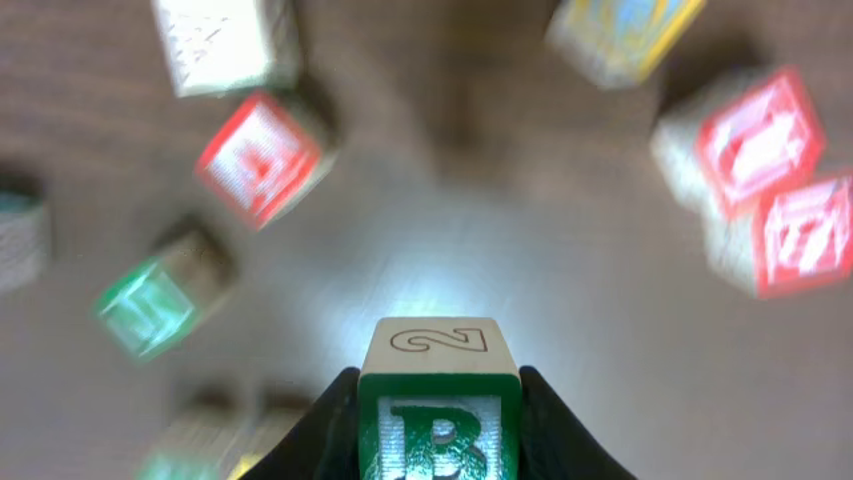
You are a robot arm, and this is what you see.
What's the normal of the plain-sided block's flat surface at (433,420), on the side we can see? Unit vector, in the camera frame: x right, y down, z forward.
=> [-0.03, 0.11, -0.99]
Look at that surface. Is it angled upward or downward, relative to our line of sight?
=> downward
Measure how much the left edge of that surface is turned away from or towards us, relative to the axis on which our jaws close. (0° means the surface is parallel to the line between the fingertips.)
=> away from us by 1 deg
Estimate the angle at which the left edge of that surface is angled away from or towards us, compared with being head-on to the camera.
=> away from us by 1 deg
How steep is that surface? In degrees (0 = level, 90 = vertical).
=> 11 deg
